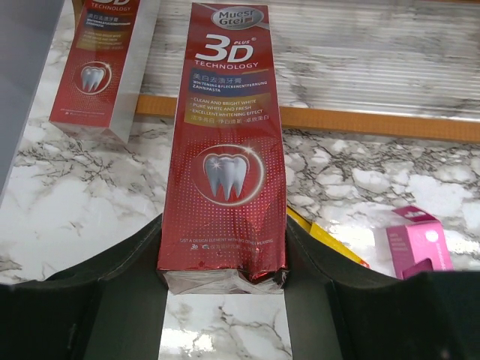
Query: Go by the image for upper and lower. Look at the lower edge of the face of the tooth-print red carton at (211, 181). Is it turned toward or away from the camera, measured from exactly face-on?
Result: Toward the camera
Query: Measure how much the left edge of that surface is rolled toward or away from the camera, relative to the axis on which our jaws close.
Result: Toward the camera by 5°
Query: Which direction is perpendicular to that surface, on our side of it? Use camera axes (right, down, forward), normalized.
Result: x=0.08, y=-0.51, z=-0.86
